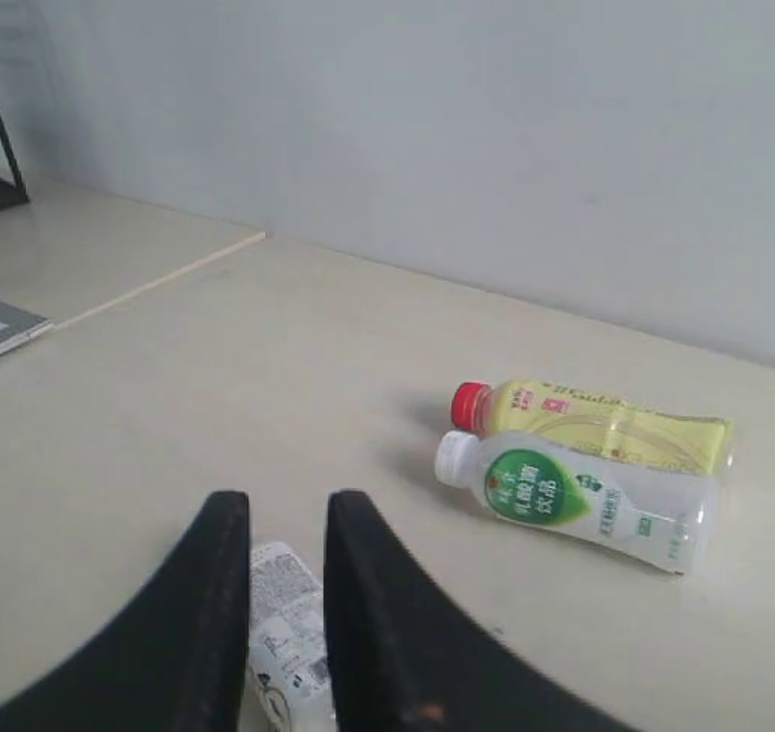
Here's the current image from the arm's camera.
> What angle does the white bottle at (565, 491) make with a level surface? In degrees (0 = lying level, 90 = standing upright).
0°
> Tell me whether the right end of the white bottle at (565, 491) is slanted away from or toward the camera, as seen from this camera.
toward the camera
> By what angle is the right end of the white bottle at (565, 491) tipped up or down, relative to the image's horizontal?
18° down
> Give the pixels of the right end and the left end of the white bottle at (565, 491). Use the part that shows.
(709, 536) and (438, 451)
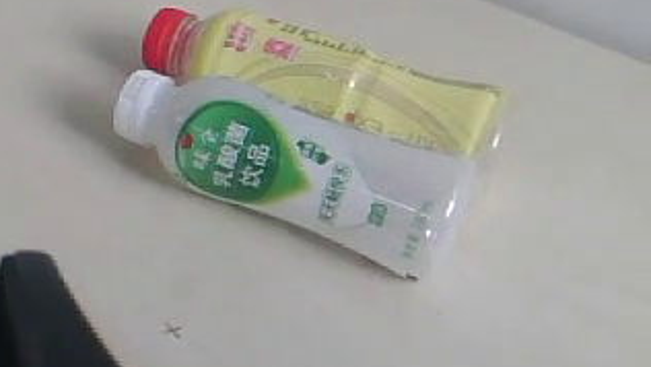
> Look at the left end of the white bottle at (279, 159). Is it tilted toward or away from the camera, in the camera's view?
away from the camera
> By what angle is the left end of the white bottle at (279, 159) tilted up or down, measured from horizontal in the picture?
22° up
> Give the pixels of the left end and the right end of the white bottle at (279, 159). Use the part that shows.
(120, 95) and (456, 229)
